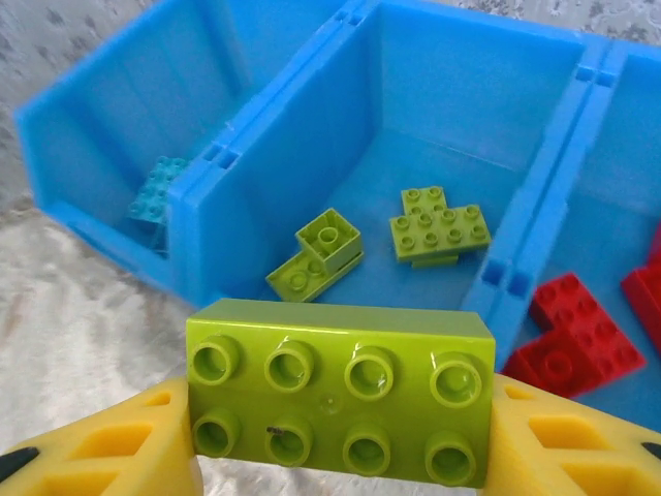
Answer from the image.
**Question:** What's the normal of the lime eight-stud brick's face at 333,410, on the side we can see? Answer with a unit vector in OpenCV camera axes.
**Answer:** [-0.16, 0.06, -0.98]

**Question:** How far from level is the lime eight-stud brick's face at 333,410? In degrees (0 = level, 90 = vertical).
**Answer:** 33°

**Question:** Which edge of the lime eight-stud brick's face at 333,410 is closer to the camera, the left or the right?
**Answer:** right

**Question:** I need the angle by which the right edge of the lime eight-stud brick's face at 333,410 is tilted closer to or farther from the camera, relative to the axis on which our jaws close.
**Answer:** 9° closer

